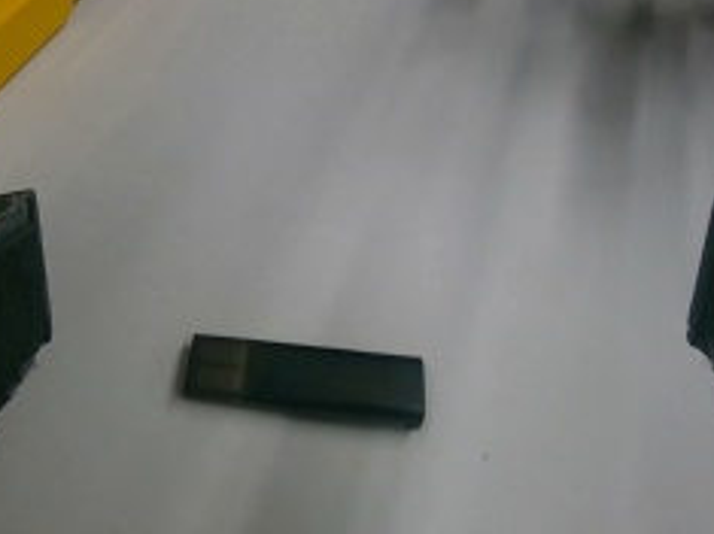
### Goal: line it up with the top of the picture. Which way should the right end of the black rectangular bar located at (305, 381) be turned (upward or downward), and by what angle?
turn it upward by 8°

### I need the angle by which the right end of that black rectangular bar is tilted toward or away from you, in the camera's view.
away from me by 4°

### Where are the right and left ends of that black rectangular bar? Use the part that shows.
(425, 397) and (187, 364)

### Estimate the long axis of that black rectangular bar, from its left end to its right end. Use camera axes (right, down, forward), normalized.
x=0.98, y=0.13, z=0.13

